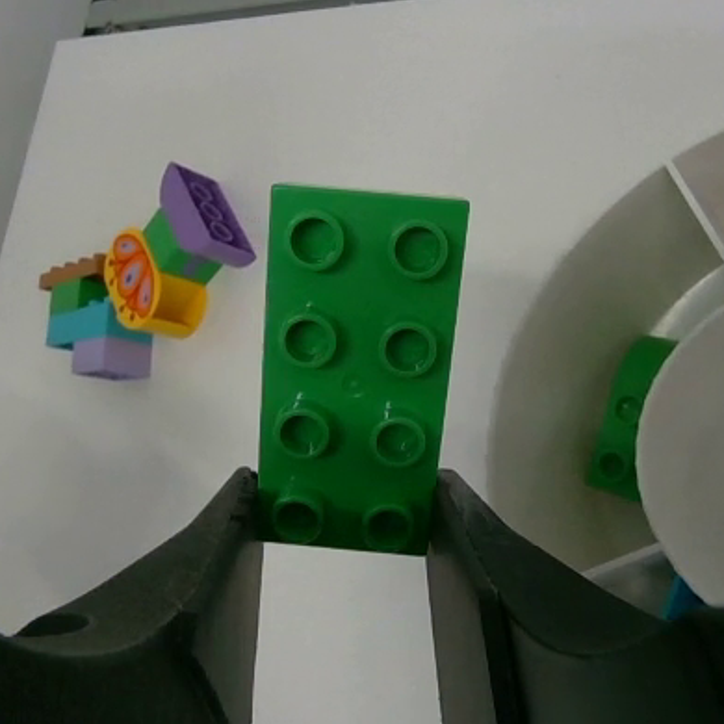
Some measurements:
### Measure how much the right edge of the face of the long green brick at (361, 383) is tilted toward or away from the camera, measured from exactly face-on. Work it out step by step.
Normal (right, down, forward): (-0.08, 0.20, -0.98)
Result: 5° toward

